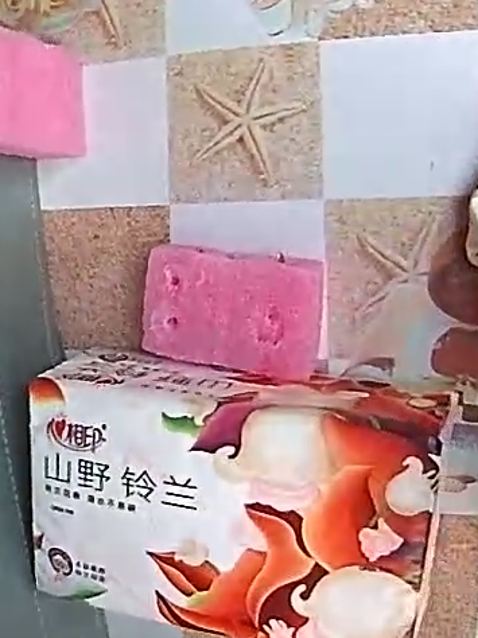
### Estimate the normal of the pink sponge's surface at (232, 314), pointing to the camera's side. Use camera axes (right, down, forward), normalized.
(-0.32, 0.12, -0.94)

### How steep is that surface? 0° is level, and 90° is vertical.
1°

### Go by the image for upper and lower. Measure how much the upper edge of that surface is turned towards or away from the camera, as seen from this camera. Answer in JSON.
{"direction": "towards", "degrees": 7}

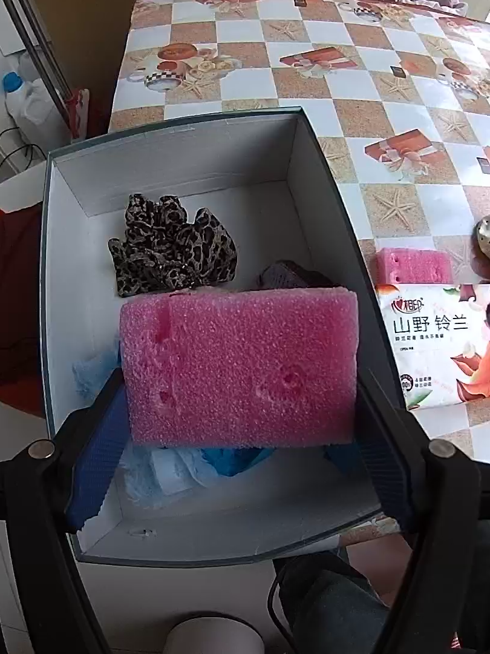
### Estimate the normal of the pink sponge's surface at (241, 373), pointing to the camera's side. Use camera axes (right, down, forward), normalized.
(-0.05, 0.10, -0.99)

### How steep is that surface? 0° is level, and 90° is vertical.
18°

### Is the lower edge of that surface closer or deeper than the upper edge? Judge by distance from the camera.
deeper

